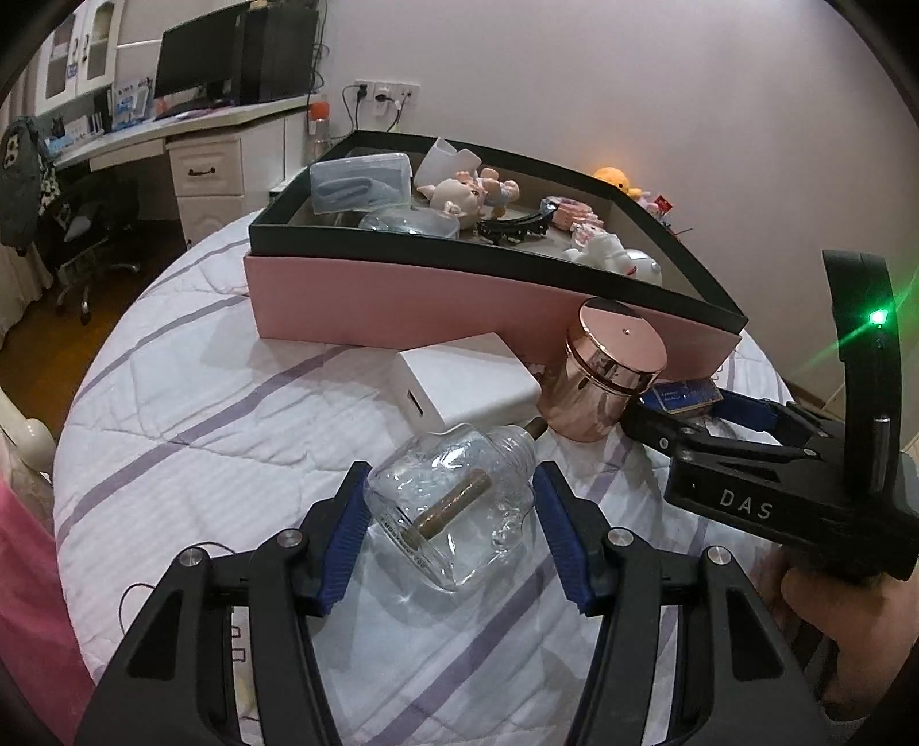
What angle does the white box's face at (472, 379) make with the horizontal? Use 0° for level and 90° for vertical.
2°
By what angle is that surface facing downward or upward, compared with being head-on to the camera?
42° up
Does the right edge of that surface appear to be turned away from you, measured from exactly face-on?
Yes
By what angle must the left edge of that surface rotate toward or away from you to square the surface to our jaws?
Turn it 13° away from me
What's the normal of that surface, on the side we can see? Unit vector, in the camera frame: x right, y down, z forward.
x=0.25, y=-0.66, z=-0.71
